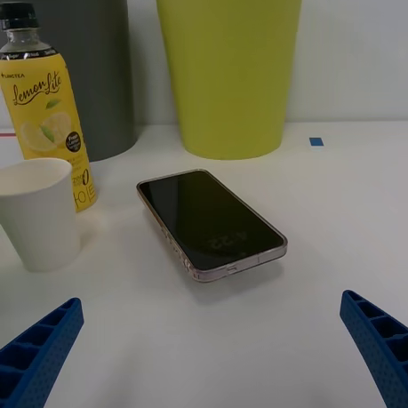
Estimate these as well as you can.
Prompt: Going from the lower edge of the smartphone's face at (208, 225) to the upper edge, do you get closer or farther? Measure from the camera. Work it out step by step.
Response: Normal (right, down, forward): [-0.07, -0.86, -0.51]
Result: farther

